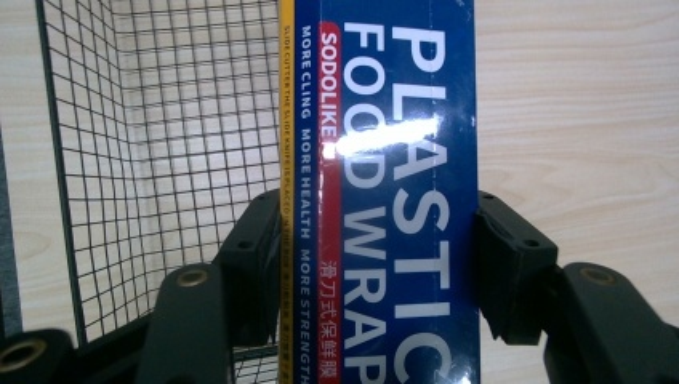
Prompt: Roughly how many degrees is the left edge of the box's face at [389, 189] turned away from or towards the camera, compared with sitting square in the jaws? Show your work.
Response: Normal (right, down, forward): x=0.13, y=-0.08, z=-0.99
Line between the fingertips: x=1.00, y=0.00, z=0.00
Result: 8° towards the camera

